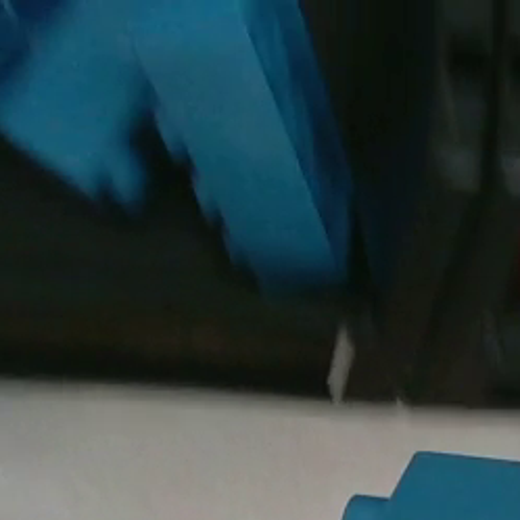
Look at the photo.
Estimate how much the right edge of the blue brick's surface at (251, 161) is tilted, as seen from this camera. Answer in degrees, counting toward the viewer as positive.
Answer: 6
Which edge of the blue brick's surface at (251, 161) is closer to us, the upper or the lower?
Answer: the upper edge
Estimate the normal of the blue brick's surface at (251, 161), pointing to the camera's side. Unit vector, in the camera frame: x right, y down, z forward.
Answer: (-0.07, 0.63, -0.77)
